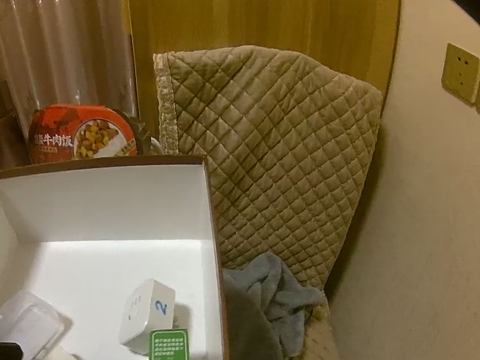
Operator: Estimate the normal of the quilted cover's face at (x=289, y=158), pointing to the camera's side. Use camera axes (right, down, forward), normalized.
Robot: (0.19, 0.42, -0.89)
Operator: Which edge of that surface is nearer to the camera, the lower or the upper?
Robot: upper
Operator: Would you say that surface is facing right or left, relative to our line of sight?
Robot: right
